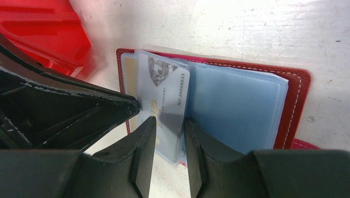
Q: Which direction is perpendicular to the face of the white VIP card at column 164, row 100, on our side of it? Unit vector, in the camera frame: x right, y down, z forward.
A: x=-0.63, y=0.28, z=-0.73
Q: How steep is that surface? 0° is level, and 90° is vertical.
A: 3°
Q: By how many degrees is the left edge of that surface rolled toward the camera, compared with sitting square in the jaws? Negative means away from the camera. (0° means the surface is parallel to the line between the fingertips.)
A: -39
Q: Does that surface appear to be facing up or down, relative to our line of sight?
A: Down
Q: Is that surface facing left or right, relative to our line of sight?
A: Left
